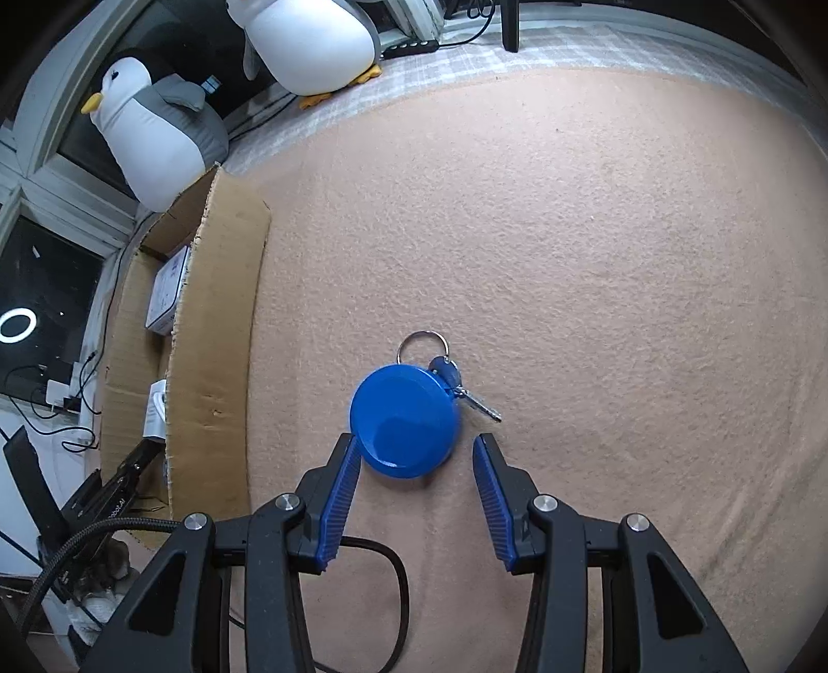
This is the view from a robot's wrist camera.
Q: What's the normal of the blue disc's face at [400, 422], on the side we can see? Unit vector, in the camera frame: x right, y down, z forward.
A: (-0.36, -0.18, -0.92)
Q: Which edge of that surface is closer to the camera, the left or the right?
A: Right
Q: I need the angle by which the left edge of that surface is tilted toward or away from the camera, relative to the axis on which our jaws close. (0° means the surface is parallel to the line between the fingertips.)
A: 21 degrees away
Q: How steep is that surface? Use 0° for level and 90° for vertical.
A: 6 degrees
